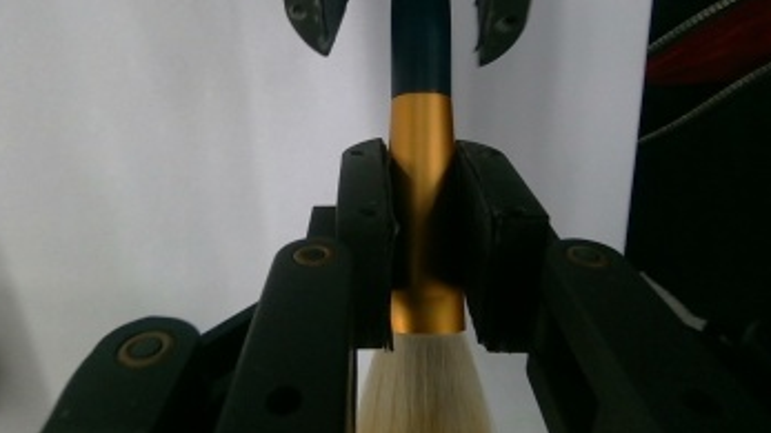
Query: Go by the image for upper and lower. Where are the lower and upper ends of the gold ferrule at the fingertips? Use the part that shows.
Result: x=424, y=332 and x=419, y=93
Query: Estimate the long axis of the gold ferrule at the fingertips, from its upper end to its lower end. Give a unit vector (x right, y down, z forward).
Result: (0.02, 1.00, -0.01)
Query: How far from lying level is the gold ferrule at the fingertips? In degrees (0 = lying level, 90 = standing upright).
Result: 24°
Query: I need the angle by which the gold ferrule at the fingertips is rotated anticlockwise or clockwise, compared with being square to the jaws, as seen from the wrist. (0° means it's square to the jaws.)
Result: anticlockwise by 1°
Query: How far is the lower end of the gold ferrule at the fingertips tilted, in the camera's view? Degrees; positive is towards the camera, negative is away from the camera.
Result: 1
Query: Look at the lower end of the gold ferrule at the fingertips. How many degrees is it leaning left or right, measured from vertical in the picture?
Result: right by 1°
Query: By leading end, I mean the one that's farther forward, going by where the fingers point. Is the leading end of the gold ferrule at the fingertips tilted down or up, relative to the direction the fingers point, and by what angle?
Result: up by 67°
